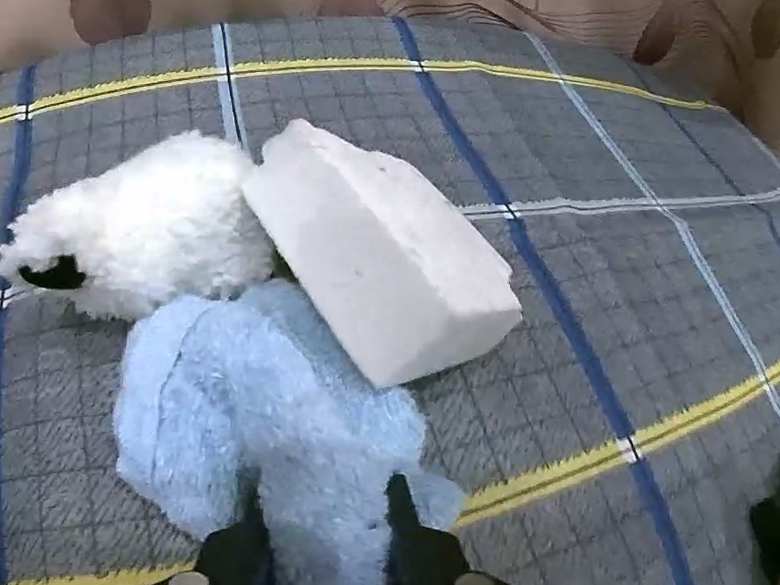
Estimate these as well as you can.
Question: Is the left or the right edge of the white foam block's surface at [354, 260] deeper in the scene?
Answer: the left edge

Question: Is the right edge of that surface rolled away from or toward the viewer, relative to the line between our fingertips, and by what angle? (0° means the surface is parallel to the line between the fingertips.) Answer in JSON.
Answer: {"direction": "toward", "degrees": 31}

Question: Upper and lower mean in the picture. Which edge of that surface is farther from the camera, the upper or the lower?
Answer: the upper edge

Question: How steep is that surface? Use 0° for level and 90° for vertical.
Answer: 44 deg

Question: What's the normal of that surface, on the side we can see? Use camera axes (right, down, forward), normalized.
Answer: x=-0.40, y=-0.12, z=-0.91

